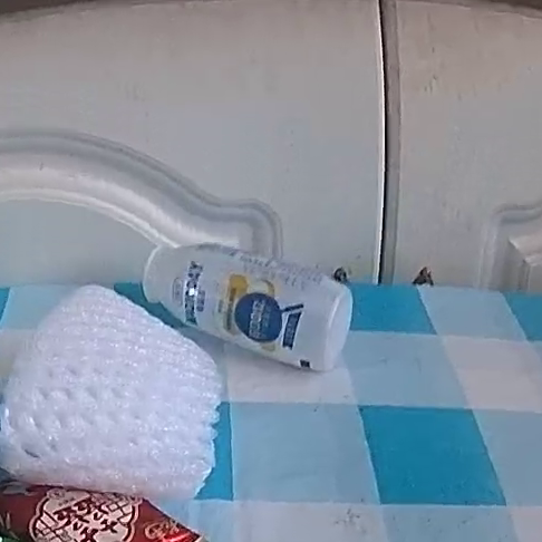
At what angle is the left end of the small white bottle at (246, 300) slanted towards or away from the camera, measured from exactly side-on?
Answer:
Away from the camera by 22°
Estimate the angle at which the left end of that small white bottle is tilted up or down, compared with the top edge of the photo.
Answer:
Up by 18°
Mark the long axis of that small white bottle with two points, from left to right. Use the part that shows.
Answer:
(144, 268) and (347, 335)
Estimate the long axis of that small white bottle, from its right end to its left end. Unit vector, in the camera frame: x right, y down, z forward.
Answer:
[-0.91, -0.25, 0.34]
